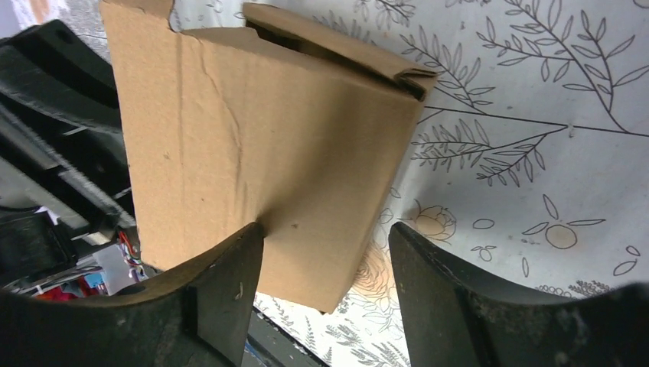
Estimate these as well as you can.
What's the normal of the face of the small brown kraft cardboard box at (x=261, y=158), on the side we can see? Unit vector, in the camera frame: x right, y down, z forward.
(-0.20, 0.51, -0.84)
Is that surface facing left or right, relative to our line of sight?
Left.
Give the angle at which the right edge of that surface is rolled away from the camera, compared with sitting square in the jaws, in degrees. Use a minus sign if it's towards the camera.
-11
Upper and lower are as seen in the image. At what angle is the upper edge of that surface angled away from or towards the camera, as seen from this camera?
28 degrees towards.
